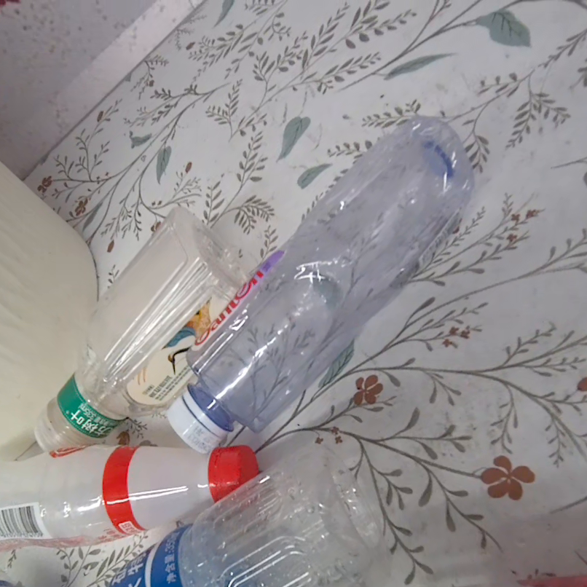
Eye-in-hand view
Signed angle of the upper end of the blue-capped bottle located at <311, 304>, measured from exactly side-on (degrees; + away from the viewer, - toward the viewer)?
1

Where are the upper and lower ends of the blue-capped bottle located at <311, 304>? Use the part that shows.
<466, 146> and <180, 437>

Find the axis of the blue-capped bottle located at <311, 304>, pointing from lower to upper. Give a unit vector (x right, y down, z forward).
[0.73, -0.68, 0.00]

